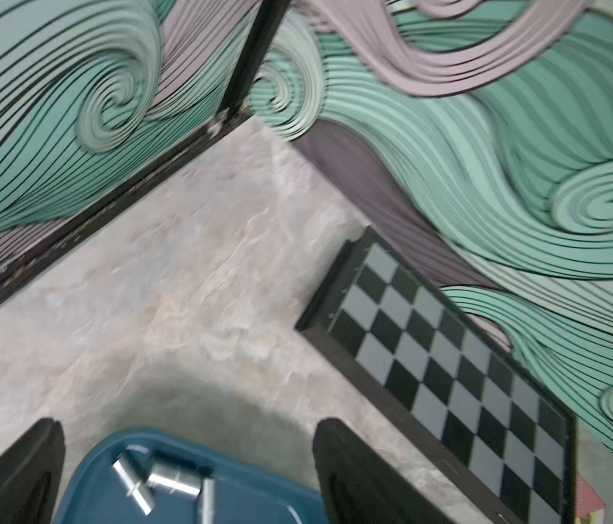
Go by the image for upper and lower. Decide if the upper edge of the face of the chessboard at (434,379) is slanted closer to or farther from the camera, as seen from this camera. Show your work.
Normal (right, down, forward): [0.58, -0.41, -0.70]
Result: farther
